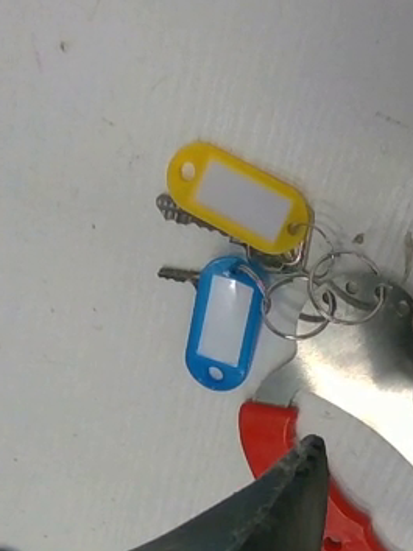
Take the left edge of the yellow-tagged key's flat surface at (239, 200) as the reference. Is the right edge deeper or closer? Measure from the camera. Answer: closer
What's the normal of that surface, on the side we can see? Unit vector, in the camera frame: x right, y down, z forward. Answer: [-0.43, 0.03, -0.90]
